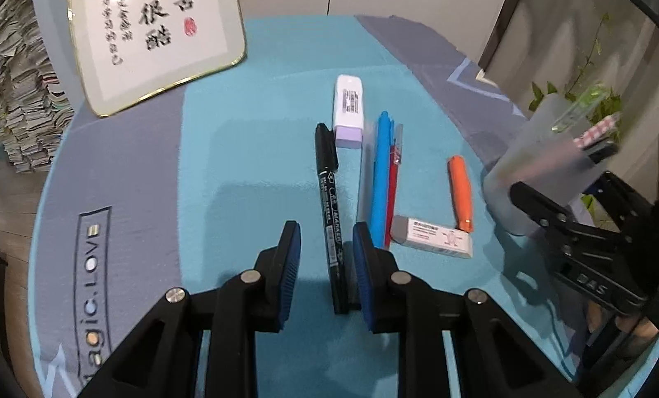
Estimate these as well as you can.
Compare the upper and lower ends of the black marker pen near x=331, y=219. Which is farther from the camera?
Upper.
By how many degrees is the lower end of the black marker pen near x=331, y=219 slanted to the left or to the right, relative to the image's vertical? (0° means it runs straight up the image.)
Right by 6°.
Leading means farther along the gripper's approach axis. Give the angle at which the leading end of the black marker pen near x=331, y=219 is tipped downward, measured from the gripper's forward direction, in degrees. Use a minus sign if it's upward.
-39
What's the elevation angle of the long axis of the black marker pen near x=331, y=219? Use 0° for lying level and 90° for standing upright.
1°.
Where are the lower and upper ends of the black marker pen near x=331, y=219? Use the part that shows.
x=340, y=314 and x=322, y=123
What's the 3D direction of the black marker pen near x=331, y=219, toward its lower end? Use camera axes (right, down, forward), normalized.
[0.08, 0.88, -0.47]
